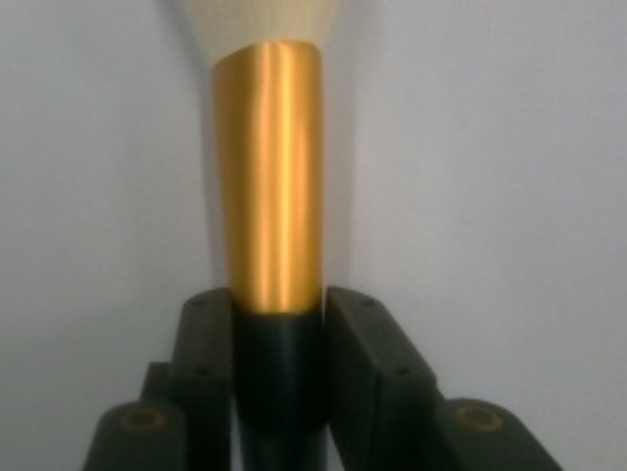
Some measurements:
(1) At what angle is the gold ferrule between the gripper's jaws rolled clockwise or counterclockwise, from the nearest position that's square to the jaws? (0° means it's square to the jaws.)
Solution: CCW by 3°
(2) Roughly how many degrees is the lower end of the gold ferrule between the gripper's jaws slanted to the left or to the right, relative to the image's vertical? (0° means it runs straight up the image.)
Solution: Right by 2°
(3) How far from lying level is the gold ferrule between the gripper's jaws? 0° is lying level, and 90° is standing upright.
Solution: 5°
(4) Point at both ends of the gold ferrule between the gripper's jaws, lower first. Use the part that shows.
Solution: x=275, y=313 and x=266, y=42
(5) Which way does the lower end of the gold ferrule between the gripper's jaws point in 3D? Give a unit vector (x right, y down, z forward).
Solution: x=0.03, y=1.00, z=0.00
